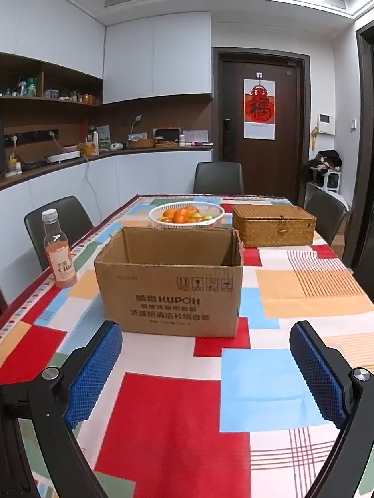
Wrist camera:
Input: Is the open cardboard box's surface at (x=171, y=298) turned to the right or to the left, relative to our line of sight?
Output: Left.
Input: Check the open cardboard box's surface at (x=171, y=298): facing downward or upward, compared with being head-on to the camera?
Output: Down.
